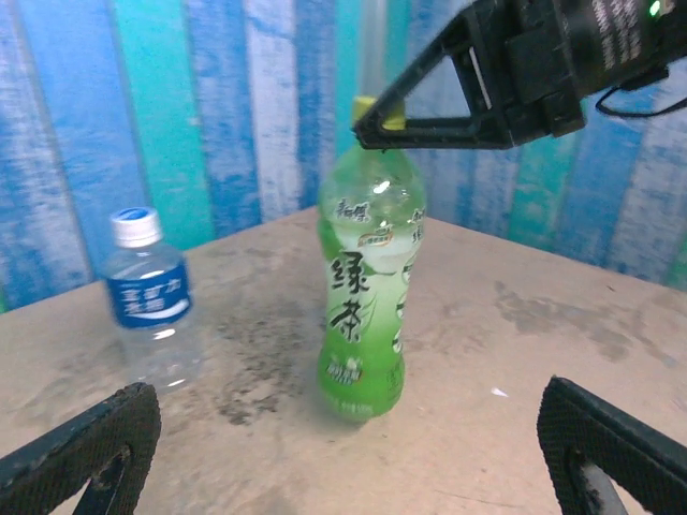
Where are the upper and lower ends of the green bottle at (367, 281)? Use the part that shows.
(375, 145) and (358, 421)

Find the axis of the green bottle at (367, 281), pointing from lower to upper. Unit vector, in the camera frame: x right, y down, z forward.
x=0.03, y=-0.91, z=-0.42

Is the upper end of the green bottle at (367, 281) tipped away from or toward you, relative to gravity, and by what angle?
away by 1 degree

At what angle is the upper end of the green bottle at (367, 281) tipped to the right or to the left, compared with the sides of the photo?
right by 3 degrees

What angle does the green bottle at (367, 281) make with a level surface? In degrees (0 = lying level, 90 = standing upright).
89 degrees

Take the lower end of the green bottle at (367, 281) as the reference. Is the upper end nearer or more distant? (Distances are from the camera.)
nearer

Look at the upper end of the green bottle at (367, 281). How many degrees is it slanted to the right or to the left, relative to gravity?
0 degrees

